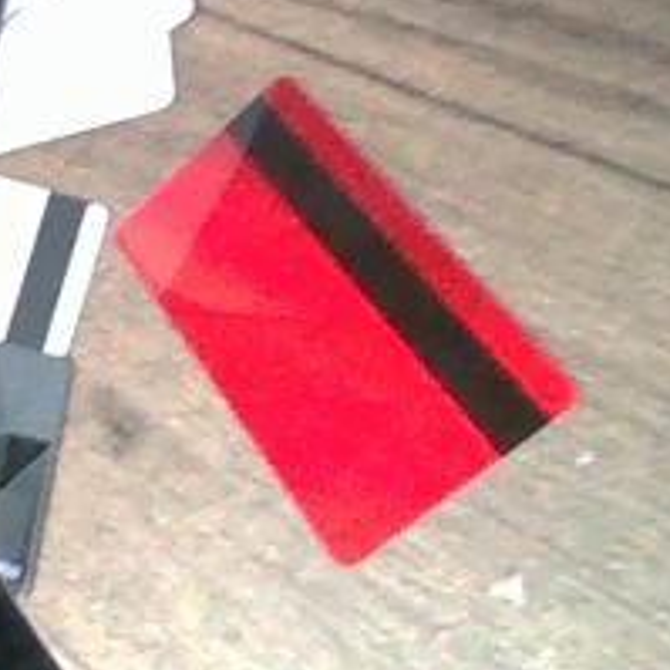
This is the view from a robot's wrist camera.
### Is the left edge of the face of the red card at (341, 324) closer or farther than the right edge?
farther

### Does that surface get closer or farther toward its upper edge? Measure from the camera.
farther

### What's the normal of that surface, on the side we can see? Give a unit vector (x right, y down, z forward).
x=-0.42, y=-0.15, z=-0.90

